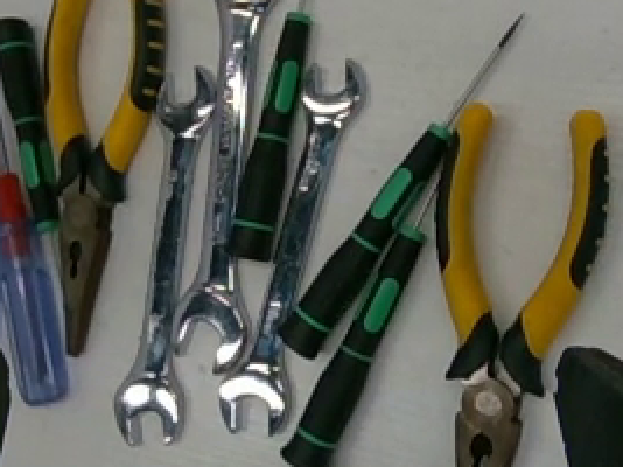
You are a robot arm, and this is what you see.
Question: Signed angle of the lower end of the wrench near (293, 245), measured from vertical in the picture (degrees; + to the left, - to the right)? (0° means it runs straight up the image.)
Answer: 15

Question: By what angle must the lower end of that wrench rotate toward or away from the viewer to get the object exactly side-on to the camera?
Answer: Turn it toward the viewer by 4 deg

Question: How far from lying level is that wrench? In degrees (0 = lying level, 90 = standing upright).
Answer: 0 deg

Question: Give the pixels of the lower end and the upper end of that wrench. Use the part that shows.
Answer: (244, 434) and (342, 58)

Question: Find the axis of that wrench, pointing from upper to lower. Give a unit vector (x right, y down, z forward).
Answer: [-0.25, 0.97, 0.05]

